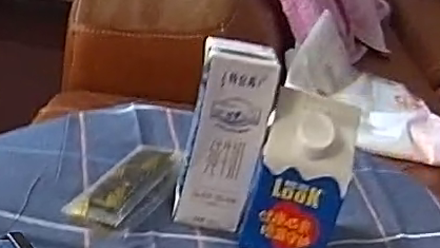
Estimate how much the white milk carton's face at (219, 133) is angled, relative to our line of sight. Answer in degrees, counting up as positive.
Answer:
-24
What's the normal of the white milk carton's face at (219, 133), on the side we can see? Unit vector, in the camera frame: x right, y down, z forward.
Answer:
x=0.06, y=0.40, z=-0.91
